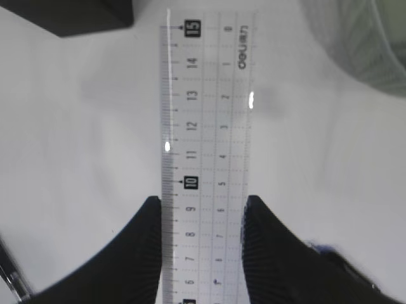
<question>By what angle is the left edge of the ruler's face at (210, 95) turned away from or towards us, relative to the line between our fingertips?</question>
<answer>4° away from us.</answer>
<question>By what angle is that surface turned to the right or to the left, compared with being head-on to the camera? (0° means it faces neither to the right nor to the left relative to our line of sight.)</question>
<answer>2° to the left.</answer>
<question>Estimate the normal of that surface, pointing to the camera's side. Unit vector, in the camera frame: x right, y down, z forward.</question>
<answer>x=-0.05, y=0.21, z=-0.98</answer>
